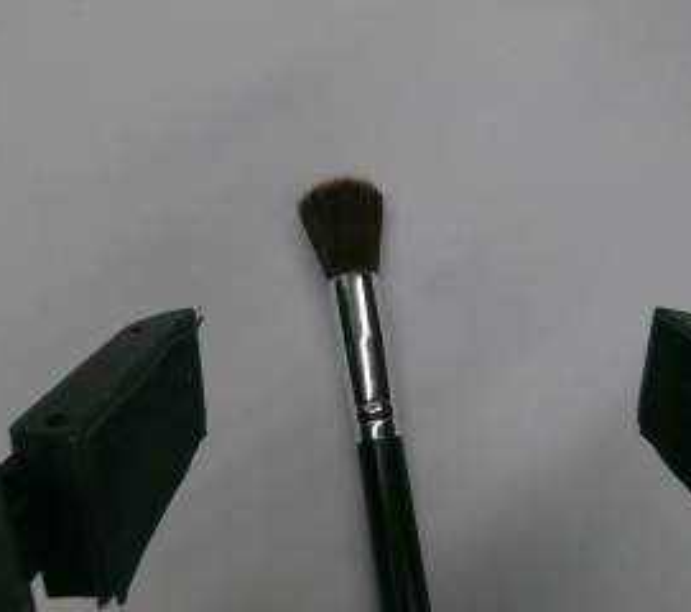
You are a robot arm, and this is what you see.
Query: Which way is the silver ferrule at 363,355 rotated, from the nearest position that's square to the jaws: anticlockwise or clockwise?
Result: Anticlockwise
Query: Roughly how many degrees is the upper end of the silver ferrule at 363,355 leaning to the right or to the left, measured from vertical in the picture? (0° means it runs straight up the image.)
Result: 10° left
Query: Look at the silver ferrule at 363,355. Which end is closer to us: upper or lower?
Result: Lower
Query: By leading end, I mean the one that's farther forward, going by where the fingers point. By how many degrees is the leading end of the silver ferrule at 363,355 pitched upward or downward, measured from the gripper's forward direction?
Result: 54° up
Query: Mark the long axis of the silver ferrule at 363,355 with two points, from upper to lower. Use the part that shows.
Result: 350,273 and 377,439
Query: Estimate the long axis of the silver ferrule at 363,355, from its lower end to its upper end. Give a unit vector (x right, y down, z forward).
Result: x=-0.15, y=-0.94, z=0.31
